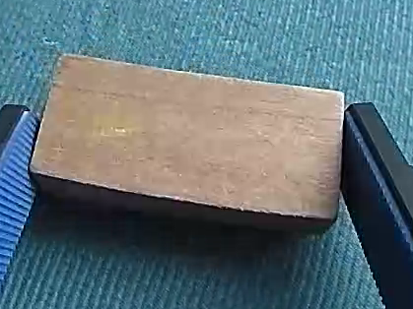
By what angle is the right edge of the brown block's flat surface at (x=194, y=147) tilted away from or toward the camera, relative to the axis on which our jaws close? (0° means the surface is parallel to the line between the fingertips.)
1 degree toward
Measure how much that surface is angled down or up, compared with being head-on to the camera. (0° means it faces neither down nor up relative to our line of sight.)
18 degrees up
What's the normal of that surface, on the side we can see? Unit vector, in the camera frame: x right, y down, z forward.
(0.00, -0.31, -0.95)
